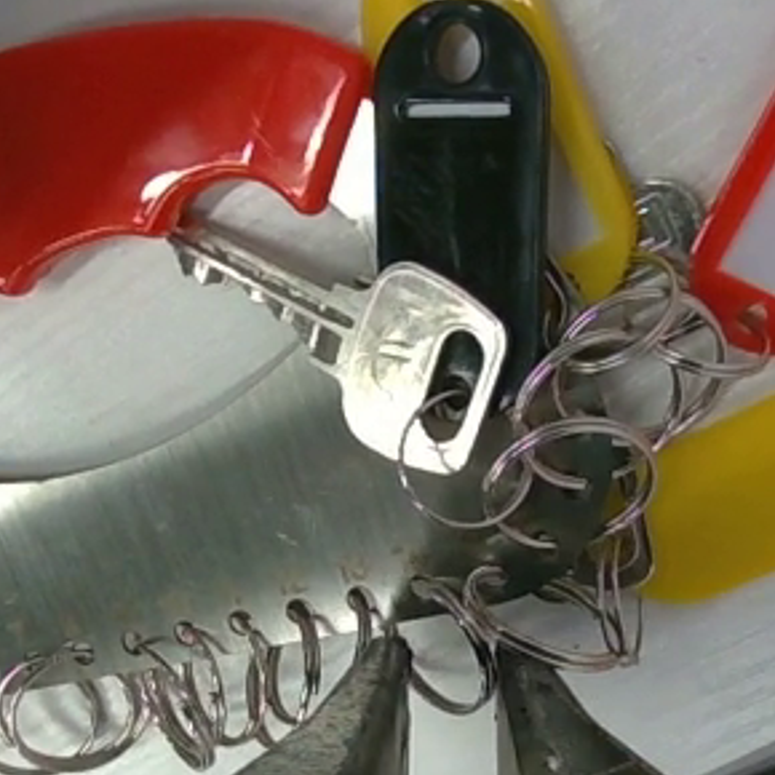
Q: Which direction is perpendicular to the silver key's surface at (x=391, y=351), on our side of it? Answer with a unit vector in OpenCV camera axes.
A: (-0.54, 0.13, -0.83)
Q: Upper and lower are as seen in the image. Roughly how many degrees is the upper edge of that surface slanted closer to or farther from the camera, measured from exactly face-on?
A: 7° closer to the camera
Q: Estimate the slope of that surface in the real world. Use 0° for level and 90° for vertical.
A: 17°
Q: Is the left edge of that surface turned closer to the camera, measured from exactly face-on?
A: no
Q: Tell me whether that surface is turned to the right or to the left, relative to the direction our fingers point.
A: to the left
